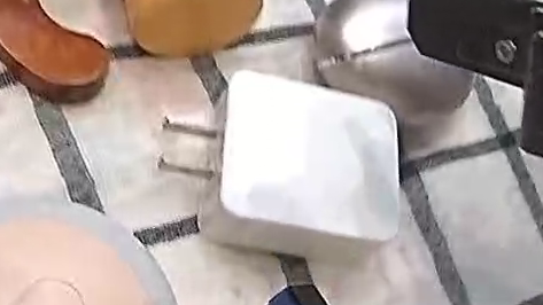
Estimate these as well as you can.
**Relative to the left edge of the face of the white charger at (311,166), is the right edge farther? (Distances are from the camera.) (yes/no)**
Yes.

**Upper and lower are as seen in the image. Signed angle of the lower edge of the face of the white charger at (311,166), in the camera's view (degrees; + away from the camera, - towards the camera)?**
-25

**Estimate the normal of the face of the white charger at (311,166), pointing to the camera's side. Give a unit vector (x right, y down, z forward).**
[0.35, -0.40, -0.85]

